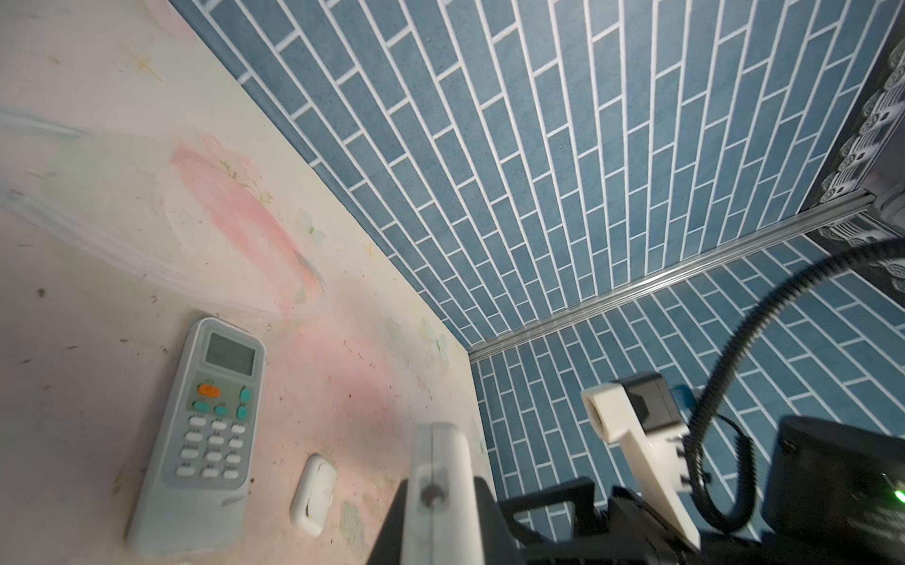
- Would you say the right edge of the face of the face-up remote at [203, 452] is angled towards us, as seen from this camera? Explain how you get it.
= Normal (right, down, forward): x=0.89, y=-0.39, z=-0.22
Result: no
